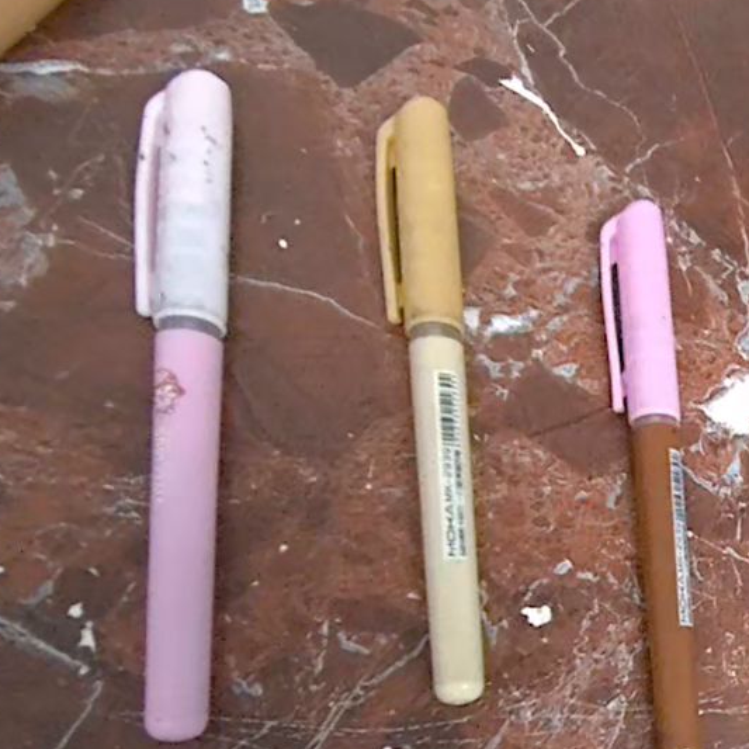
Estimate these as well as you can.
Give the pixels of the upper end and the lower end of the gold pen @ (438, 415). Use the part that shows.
(408, 98) and (465, 703)
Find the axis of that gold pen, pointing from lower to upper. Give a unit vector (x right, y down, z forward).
x=-0.03, y=-0.91, z=0.42
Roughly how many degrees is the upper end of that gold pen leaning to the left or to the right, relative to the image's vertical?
5° left.
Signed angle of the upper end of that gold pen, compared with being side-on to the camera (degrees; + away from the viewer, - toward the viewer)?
24
